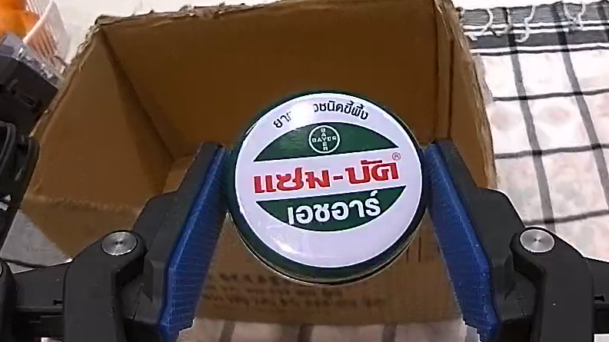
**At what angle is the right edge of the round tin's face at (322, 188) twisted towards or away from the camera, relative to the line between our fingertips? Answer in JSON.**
{"direction": "none", "degrees": 0}

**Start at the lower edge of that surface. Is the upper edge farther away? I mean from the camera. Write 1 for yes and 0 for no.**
1

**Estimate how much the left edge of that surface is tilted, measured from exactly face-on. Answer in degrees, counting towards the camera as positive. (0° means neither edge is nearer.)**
0

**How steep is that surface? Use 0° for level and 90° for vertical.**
19°

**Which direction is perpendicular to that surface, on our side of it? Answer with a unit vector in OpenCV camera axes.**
[-0.03, -0.34, -0.94]

